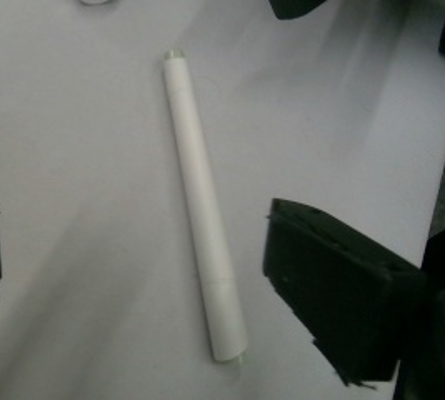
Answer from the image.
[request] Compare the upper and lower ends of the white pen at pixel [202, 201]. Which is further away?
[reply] Upper.
